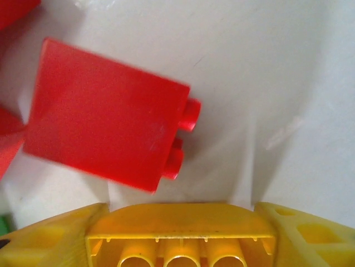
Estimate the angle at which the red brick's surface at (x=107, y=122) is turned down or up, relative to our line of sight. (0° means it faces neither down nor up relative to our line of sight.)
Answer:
8 degrees down
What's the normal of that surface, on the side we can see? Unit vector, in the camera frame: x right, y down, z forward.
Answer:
[0.01, 0.19, -0.98]
